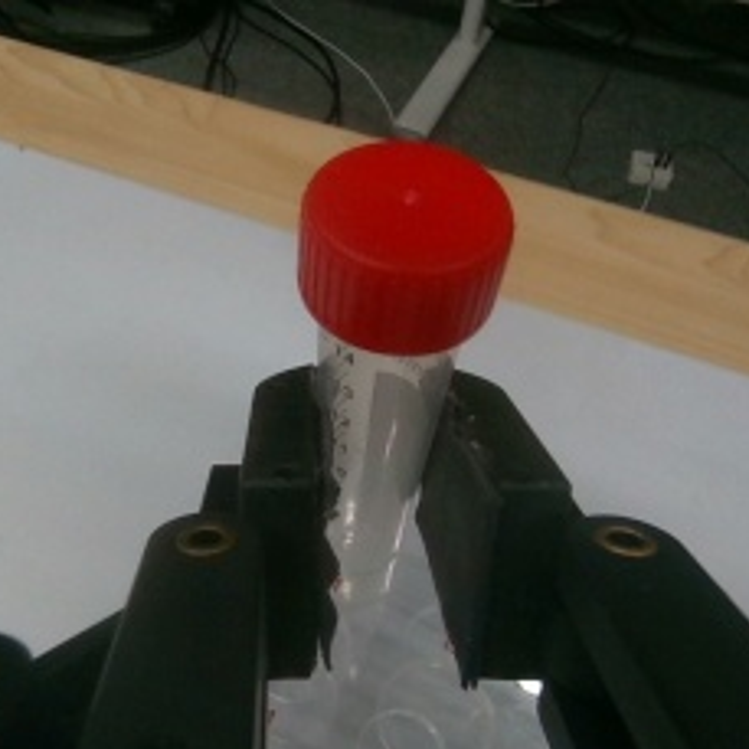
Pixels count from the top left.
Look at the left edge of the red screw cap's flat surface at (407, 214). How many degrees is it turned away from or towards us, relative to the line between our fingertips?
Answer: 0 deg.
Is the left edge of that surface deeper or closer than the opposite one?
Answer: Closer.
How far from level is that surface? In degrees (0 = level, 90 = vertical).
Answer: 2 deg.
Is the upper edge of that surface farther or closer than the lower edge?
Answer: Farther.
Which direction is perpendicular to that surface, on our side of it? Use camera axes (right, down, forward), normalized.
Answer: (0.09, -0.59, -0.81)
